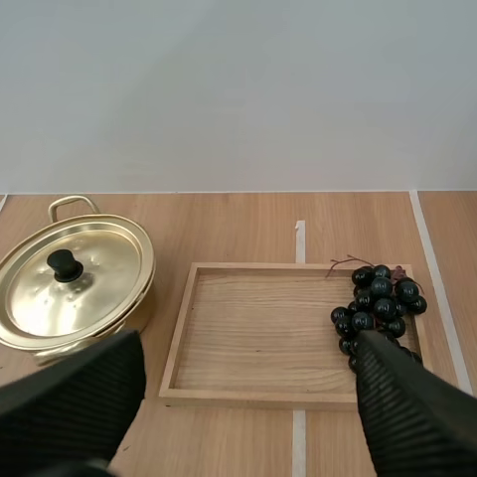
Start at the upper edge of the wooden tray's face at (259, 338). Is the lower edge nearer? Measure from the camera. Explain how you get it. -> Normal (right, down, forward): [-0.14, -0.65, -0.75]
Result: yes
